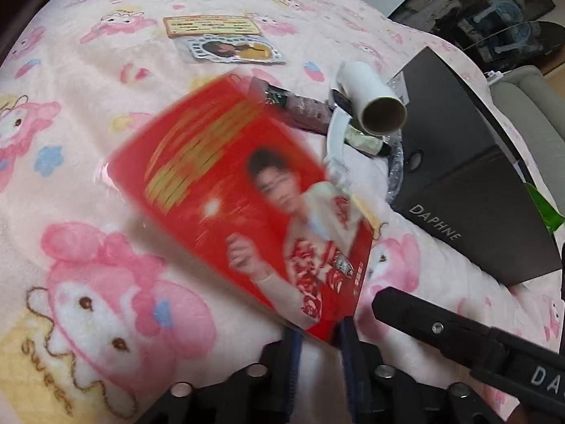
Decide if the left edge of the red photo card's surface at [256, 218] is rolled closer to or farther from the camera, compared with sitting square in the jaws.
Closer to the camera
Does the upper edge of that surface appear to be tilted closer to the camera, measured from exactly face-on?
No
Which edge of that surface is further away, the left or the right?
The right edge
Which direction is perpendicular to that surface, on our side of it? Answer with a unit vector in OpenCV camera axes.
(0.61, -0.28, -0.74)
